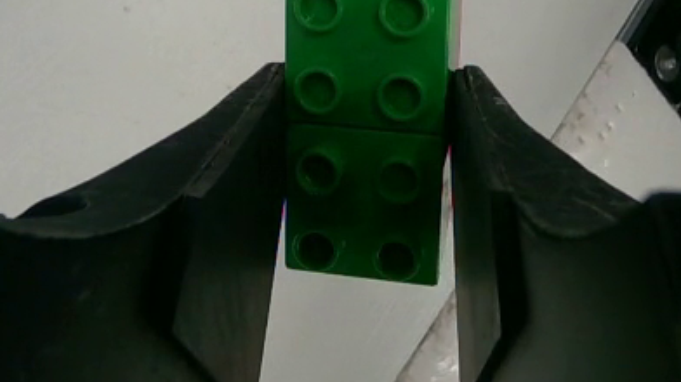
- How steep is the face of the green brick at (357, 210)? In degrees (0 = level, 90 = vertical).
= 39°.
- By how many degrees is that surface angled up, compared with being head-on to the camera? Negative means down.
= -15
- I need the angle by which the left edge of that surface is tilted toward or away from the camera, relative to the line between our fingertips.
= Away from the camera by 7°.
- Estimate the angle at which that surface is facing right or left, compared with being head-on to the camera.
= Left by 11°.
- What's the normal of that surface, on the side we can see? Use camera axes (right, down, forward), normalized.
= (-0.20, 0.23, -0.95)
